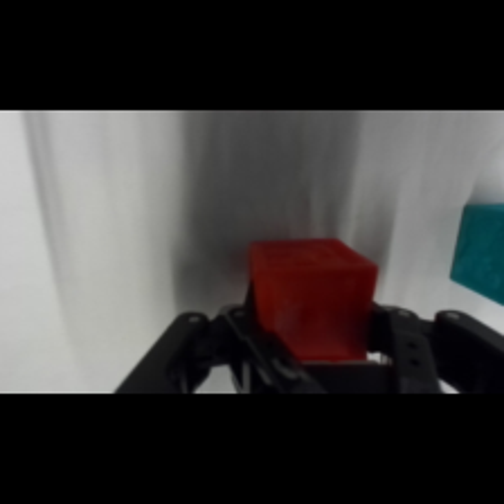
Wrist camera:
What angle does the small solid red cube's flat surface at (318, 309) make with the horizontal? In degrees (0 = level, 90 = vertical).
2°
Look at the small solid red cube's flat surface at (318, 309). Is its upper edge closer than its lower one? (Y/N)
Y
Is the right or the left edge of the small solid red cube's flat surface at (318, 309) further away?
right
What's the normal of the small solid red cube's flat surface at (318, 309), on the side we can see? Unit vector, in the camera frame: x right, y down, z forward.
(0.09, 0.24, -0.97)
